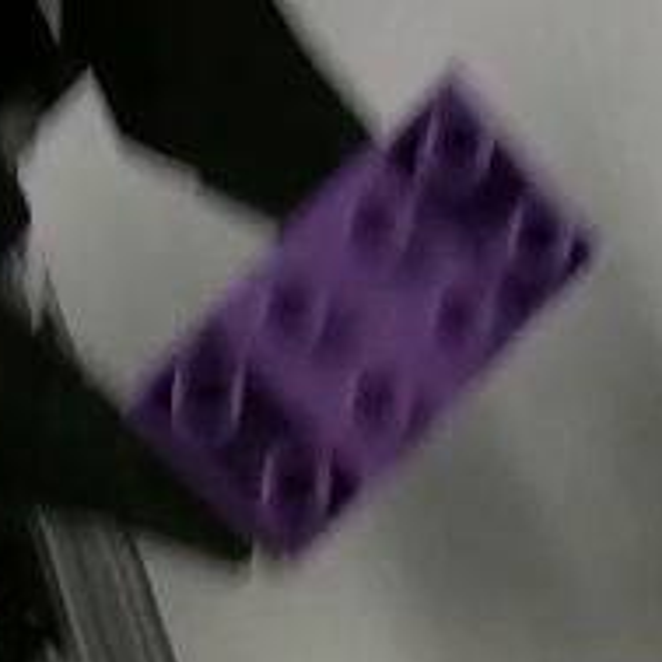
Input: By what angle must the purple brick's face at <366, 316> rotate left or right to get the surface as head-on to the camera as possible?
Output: Turn it 13° left
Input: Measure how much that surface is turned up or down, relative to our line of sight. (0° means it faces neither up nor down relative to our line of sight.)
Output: 8° up
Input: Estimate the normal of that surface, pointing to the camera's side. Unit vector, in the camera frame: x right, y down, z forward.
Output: [0.20, -0.12, -0.97]
